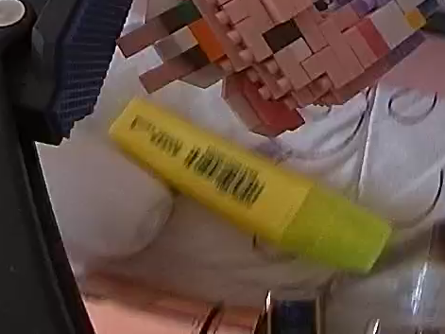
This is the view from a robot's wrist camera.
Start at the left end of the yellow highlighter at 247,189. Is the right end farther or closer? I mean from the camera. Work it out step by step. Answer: Ends: right 380,252; left 121,111
Axis, left to right (right, down, forward): (0.80, 0.50, -0.33)
Result: Closer.
